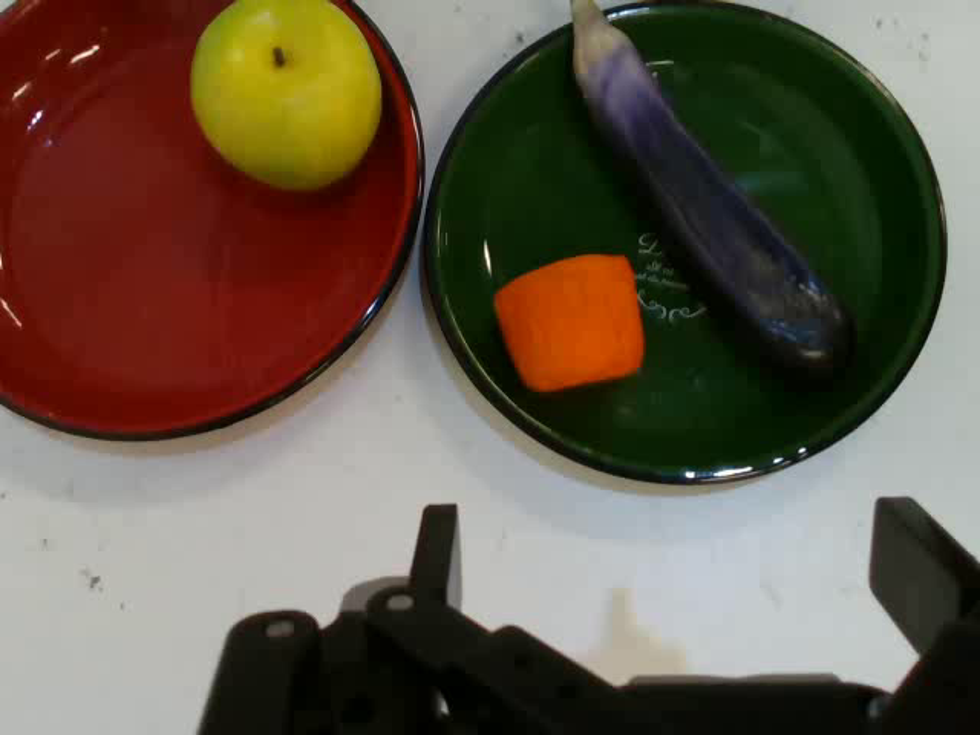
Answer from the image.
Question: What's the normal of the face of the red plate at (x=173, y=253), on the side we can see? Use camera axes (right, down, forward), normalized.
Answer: x=-0.06, y=-0.23, z=-0.97

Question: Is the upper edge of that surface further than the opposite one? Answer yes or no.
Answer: Yes

